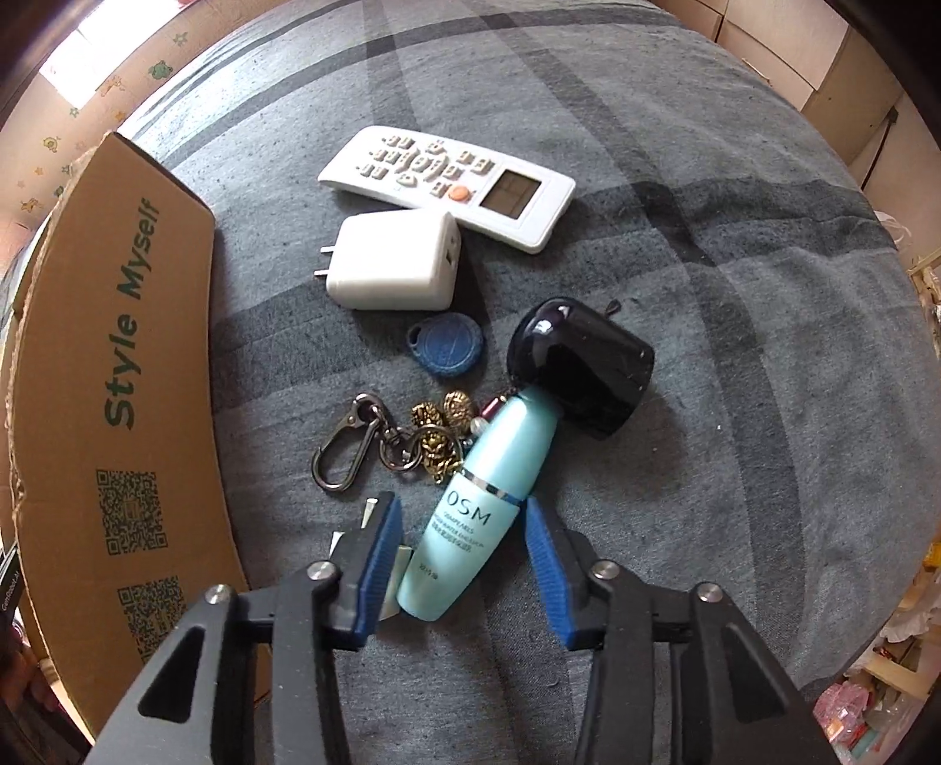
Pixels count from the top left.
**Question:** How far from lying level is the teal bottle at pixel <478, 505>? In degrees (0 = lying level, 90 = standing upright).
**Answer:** 3°

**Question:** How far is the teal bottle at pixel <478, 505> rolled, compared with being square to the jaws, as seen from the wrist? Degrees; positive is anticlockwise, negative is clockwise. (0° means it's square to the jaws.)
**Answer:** -31

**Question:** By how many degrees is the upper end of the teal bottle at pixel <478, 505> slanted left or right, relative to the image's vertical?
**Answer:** right by 29°

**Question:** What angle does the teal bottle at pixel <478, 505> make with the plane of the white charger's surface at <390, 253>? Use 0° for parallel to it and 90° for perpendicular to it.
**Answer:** 7°

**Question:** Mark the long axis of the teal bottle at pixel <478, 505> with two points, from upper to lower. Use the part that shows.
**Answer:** <540, 391> and <413, 617>

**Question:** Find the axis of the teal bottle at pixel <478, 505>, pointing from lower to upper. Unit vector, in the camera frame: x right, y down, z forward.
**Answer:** (0.48, -0.86, 0.18)

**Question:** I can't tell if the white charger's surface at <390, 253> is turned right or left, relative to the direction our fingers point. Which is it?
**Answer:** left

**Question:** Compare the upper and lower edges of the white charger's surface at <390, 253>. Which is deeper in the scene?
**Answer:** the upper edge

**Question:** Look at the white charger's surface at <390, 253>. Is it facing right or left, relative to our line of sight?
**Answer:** left

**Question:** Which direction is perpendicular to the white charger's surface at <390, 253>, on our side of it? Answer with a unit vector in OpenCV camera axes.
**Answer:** (-0.17, -0.16, -0.97)

